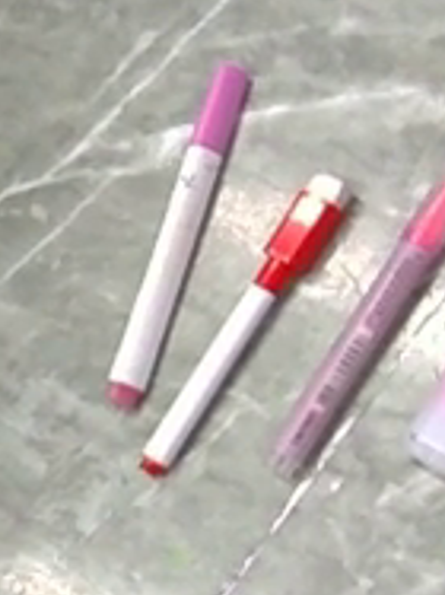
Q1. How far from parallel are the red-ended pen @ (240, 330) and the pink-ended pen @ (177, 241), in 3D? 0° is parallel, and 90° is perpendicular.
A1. 17°

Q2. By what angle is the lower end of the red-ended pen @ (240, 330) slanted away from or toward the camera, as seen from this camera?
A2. 1° toward the camera

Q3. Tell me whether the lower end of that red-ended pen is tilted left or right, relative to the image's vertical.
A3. Left

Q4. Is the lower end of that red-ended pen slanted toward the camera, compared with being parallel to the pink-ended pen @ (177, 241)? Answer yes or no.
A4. No

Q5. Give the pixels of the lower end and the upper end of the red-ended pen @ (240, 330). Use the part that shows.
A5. (147, 473) and (338, 179)

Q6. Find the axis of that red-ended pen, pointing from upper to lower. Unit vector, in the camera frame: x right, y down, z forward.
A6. (-0.52, 0.85, -0.03)

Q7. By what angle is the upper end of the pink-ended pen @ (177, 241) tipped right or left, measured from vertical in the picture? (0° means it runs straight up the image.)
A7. 19° right

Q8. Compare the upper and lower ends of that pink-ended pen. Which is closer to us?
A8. The lower end

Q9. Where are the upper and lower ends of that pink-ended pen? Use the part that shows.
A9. (235, 65) and (121, 407)

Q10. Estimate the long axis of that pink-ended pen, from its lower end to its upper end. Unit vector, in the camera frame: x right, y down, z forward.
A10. (0.29, -0.94, 0.19)

